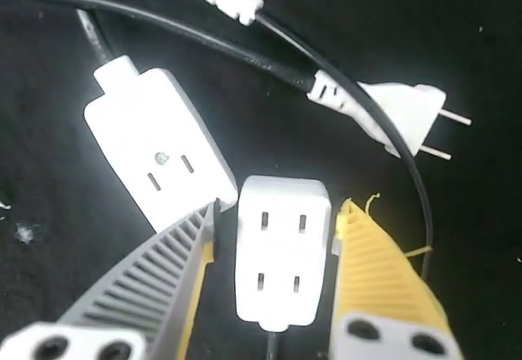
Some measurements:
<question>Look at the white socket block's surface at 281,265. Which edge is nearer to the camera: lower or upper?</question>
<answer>upper</answer>
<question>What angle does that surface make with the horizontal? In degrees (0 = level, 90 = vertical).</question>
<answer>4 degrees</answer>
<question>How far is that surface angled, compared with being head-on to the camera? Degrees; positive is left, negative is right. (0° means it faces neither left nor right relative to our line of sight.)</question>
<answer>4</answer>
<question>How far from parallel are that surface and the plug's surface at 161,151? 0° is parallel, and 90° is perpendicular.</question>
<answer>8 degrees</answer>
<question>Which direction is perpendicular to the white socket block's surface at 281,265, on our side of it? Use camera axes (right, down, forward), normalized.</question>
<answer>x=-0.11, y=0.31, z=-0.94</answer>
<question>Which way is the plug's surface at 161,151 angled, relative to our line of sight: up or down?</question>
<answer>down</answer>
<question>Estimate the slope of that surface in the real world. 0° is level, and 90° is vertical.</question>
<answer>4 degrees</answer>
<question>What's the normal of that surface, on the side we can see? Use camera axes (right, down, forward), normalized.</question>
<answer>x=0.03, y=0.34, z=-0.94</answer>
